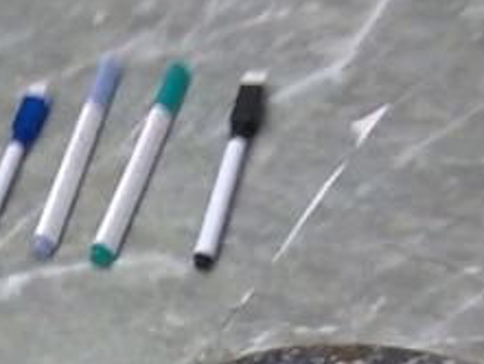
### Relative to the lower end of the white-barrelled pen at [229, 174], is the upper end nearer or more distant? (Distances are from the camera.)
More distant

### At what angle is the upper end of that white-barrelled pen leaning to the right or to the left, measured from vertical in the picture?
Right by 17°

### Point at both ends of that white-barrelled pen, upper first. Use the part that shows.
[259, 72] and [200, 268]

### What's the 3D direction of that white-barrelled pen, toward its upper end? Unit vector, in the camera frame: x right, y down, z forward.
[0.21, -0.80, 0.56]

